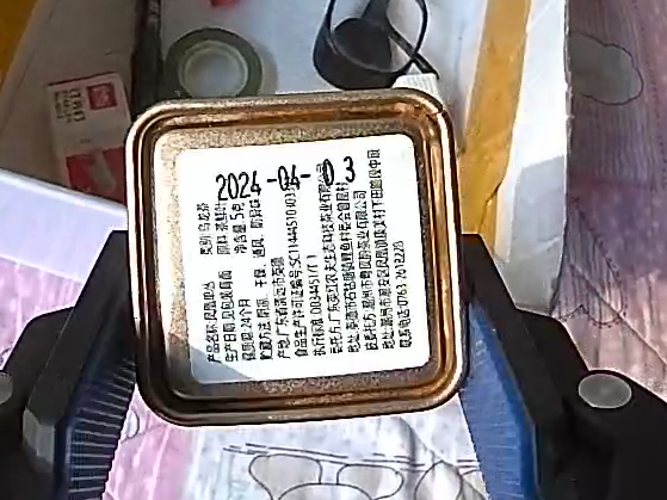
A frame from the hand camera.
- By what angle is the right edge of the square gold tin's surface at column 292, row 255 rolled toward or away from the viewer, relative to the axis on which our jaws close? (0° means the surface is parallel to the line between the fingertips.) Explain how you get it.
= Normal (right, down, forward): (0.09, 0.03, -1.00)
Line between the fingertips: (1.00, 0.00, 0.07)
Result: 1 degree away
